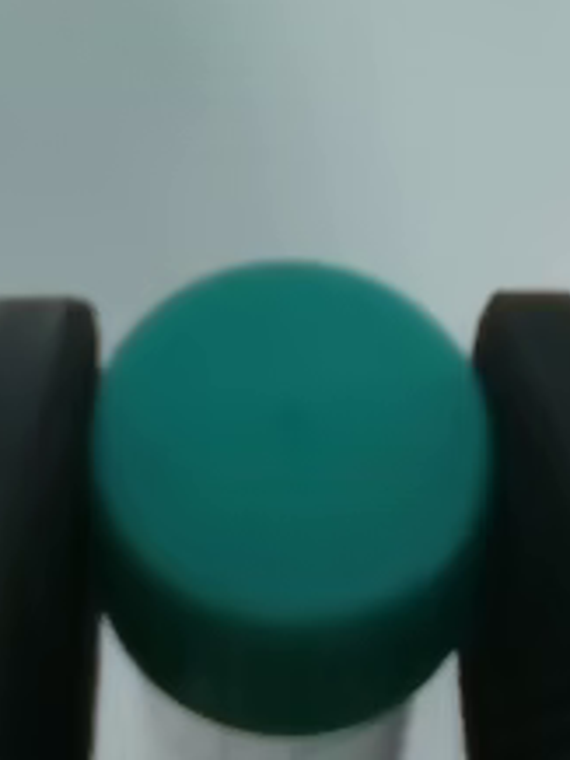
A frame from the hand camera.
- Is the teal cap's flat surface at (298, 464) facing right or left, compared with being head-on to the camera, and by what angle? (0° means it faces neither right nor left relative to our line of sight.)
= right by 2 degrees
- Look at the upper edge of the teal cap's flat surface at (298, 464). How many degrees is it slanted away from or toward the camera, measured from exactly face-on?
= away from the camera by 31 degrees
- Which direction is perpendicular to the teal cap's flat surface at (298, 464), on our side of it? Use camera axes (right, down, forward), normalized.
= (0.02, -0.55, -0.84)
